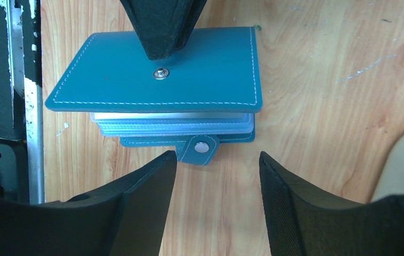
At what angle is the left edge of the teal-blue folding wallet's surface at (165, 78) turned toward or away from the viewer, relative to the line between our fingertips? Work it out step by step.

Normal (right, down, forward): x=-0.06, y=-0.59, z=-0.80
Line between the fingertips: x=1.00, y=0.00, z=-0.10
Result: toward the viewer by 1 degree

